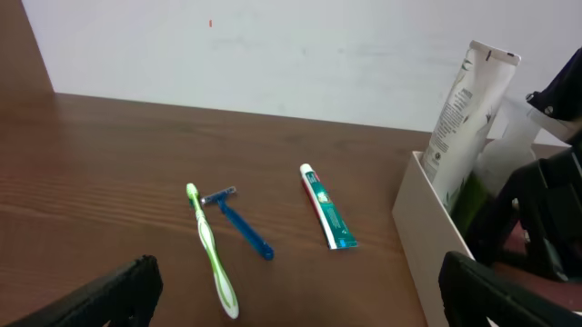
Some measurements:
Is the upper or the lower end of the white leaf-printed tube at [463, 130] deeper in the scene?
lower

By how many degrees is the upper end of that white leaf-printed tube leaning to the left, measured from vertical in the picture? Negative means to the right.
-22

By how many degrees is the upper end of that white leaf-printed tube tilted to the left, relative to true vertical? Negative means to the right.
1

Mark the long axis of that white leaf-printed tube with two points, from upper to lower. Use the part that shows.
[498, 44] and [432, 206]

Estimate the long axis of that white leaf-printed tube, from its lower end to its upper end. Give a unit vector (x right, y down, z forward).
x=0.13, y=-0.89, z=-0.44

